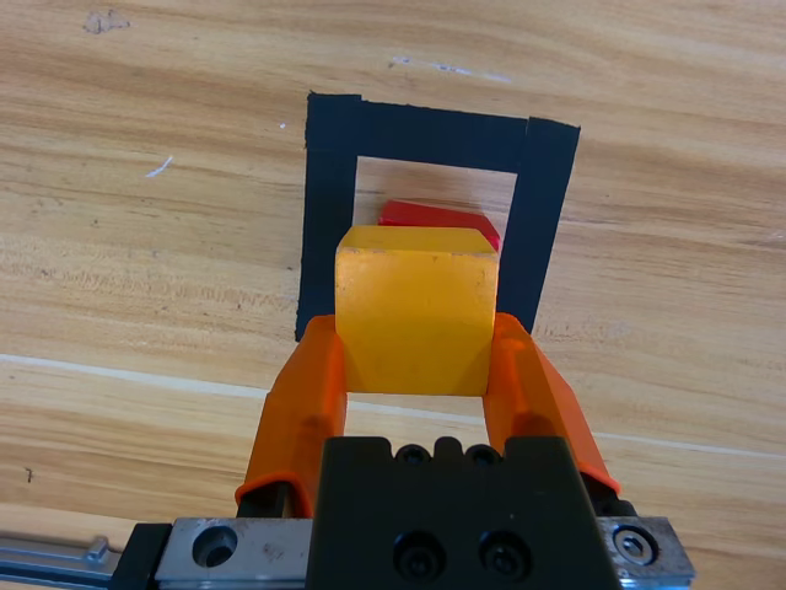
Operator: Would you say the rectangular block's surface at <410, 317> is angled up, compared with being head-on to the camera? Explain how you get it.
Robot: Normal (right, down, forward): [-0.05, 0.32, -0.95]
Result: no
